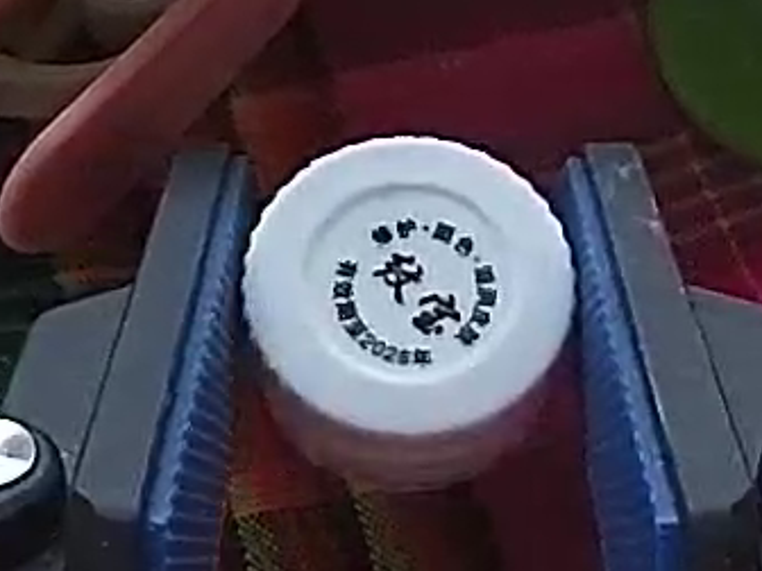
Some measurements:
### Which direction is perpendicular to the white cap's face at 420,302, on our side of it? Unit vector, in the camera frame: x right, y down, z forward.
[-0.04, -0.38, -0.92]

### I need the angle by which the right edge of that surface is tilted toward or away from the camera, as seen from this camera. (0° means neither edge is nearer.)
1° toward.

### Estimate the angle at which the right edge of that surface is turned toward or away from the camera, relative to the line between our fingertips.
3° toward.

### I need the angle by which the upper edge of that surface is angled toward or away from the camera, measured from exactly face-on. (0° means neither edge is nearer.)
22° away.

